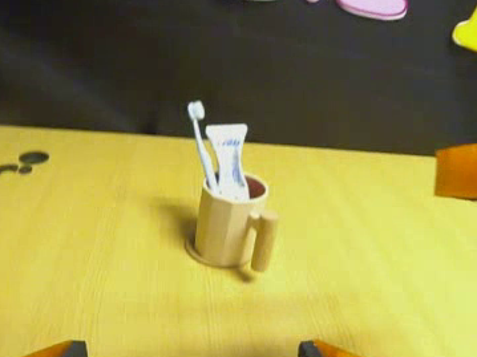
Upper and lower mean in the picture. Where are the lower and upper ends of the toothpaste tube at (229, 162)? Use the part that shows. (233, 199) and (226, 124)
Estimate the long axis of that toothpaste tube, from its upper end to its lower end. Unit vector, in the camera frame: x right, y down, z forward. x=0.08, y=1.00, z=-0.02
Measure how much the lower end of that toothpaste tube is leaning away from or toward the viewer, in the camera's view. 4° toward.
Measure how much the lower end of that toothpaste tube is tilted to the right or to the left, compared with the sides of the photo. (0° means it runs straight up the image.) 5° right.
